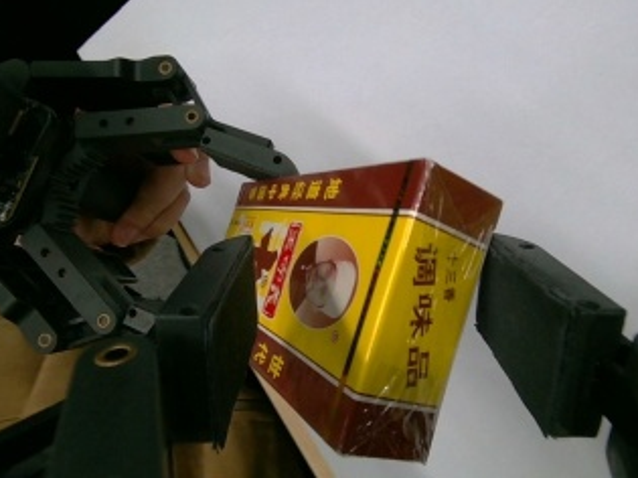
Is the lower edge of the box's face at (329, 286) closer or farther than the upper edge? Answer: Closer.
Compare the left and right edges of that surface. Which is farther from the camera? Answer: The left edge.
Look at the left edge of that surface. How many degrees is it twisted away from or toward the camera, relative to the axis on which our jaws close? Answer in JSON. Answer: {"direction": "away", "degrees": 53}
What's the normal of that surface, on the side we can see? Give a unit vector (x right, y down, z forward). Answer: [-0.81, -0.29, -0.51]
